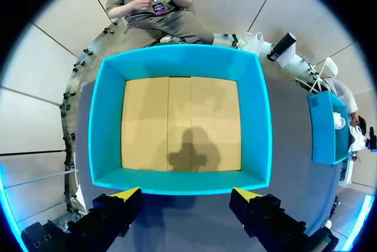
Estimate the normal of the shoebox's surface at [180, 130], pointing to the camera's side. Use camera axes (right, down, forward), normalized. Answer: [0.01, -0.13, -0.99]
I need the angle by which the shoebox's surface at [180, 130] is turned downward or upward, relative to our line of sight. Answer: 5° up
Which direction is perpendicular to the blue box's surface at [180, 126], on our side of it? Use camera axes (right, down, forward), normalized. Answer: [0.02, -0.13, -0.99]
